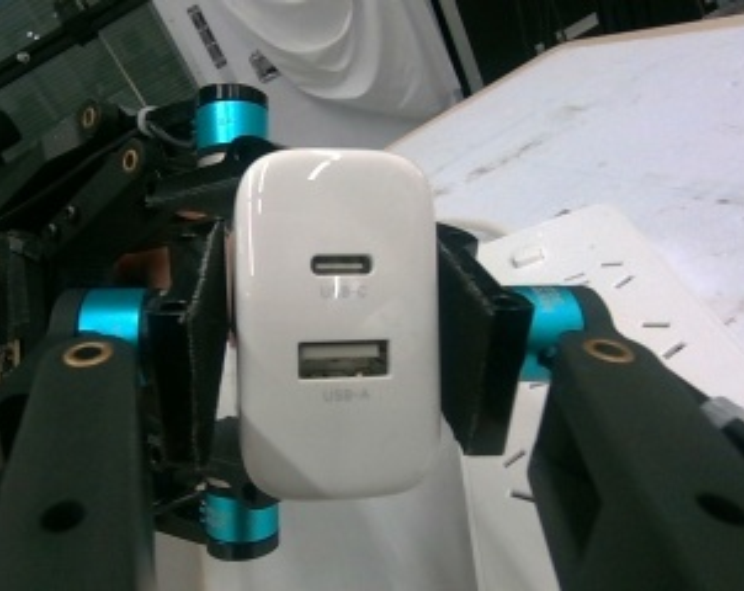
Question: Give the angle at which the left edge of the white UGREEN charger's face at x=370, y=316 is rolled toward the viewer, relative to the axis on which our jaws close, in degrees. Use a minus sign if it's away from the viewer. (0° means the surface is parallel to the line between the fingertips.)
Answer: 6

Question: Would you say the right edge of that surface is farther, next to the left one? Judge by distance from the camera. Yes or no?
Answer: yes

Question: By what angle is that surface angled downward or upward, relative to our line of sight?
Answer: 2° down

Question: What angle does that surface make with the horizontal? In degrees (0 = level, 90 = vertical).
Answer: 70°

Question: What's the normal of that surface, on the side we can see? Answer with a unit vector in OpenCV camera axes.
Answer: (0.28, 0.00, -0.96)

